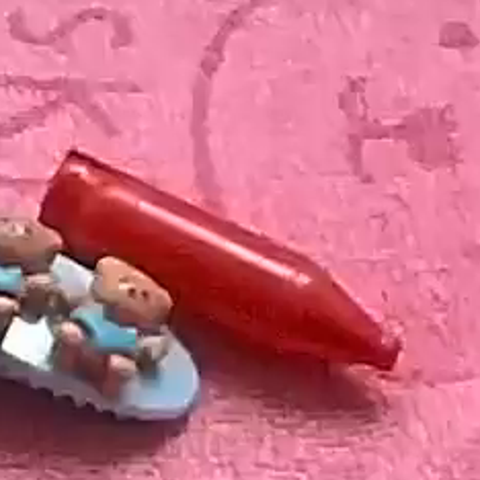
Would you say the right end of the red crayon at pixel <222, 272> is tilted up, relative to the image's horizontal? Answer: no
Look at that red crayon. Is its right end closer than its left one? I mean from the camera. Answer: yes
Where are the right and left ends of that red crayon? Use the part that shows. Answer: <395, 361> and <49, 182>
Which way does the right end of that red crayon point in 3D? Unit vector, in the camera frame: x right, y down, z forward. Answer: (0.87, 0.45, -0.18)
